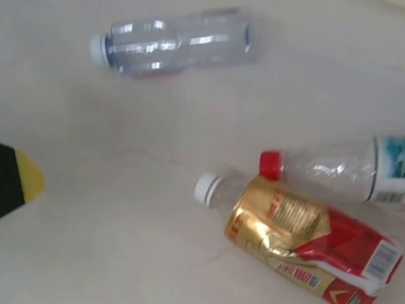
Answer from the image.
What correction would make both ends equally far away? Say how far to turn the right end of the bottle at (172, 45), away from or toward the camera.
turn it away from the camera by 4°
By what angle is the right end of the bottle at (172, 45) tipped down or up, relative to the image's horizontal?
up by 7°
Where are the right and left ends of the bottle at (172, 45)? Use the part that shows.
(253, 34) and (92, 55)
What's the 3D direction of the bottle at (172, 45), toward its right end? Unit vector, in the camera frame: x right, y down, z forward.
x=0.99, y=-0.12, z=-0.02
